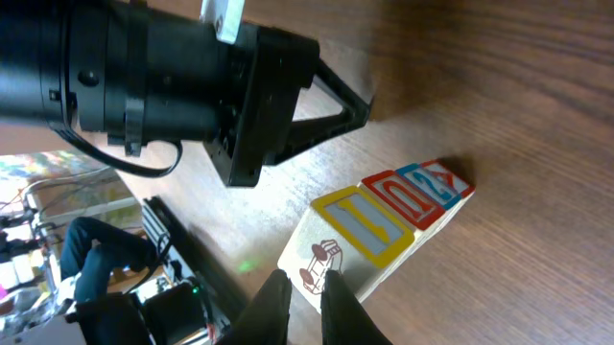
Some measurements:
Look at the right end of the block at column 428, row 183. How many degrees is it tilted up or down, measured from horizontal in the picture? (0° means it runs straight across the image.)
down by 37°

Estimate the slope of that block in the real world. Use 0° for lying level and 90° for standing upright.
5°

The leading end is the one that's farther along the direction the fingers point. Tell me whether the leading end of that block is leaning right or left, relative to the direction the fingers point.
left

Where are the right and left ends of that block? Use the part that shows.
column 455, row 204 and column 402, row 164

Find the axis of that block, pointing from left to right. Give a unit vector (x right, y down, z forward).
(0.70, 0.61, -0.37)

